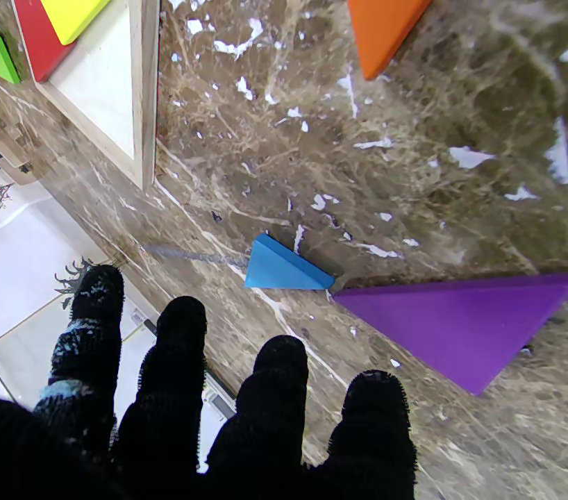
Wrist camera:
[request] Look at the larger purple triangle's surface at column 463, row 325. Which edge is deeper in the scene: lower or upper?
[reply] the lower edge
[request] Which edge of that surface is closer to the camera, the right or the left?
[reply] the right edge
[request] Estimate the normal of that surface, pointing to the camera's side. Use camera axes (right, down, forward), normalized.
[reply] [-0.64, 0.49, -0.60]
